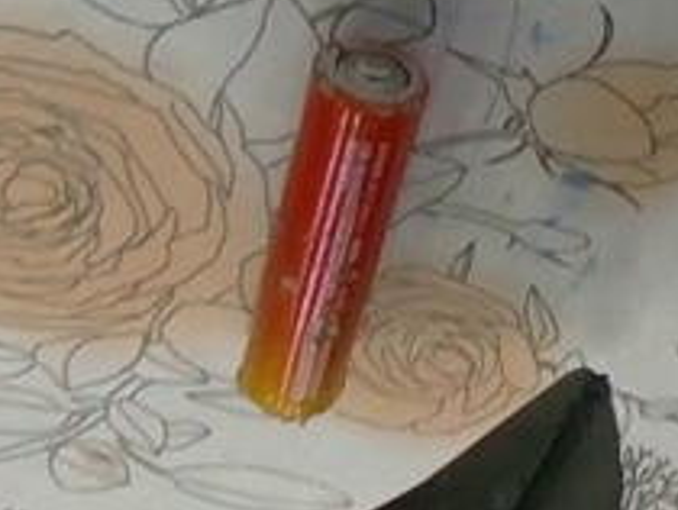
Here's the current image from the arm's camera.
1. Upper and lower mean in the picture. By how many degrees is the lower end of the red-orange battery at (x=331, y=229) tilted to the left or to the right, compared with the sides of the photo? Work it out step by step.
Ends: lower (x=283, y=418); upper (x=378, y=45)
Result: 14 deg left
